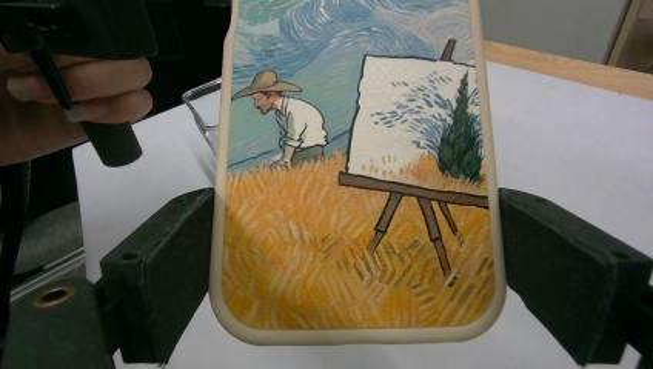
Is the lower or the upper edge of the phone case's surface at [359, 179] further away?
upper
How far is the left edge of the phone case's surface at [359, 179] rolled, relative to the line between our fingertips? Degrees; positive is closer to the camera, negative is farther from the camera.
-2
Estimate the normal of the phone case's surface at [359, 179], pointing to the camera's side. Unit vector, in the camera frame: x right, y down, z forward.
x=-0.02, y=-0.17, z=-0.99
